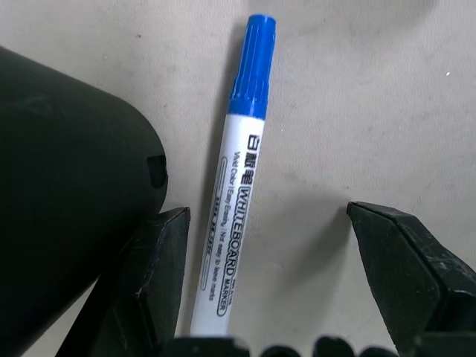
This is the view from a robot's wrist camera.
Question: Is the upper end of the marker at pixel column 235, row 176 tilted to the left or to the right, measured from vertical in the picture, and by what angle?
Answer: 10 degrees right

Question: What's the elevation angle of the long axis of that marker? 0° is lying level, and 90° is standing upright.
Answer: 1 degree

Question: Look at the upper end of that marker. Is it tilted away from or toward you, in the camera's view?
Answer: toward

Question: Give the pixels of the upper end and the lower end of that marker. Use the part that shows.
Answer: column 264, row 15 and column 207, row 337

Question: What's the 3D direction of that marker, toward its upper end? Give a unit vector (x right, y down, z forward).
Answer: [0.17, -0.97, -0.16]

